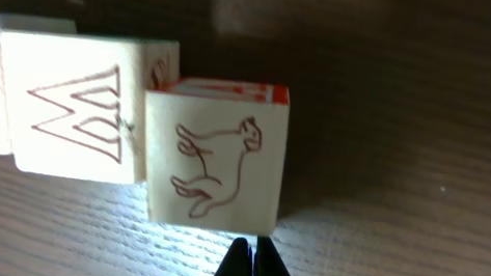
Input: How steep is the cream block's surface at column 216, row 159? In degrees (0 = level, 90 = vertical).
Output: 2°.
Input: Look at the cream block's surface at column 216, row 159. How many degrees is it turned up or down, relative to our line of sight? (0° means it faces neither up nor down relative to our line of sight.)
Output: Down by 19°.
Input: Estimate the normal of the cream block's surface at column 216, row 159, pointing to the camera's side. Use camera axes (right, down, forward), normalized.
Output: x=-0.06, y=0.27, z=-0.96
